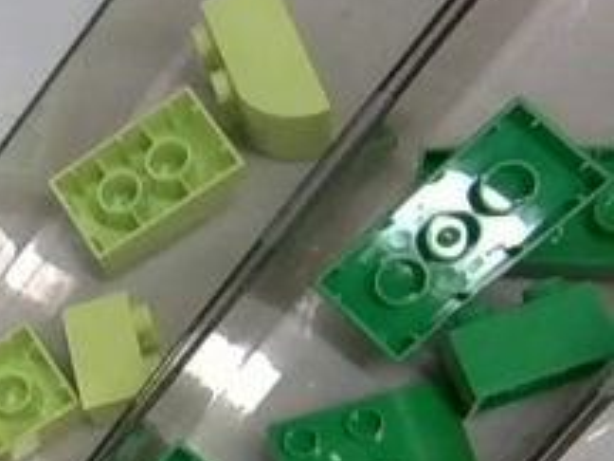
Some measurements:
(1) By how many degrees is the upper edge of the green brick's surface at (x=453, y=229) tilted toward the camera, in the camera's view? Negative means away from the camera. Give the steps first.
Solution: Normal (right, down, forward): (0.04, -0.17, -0.99)
Result: -9
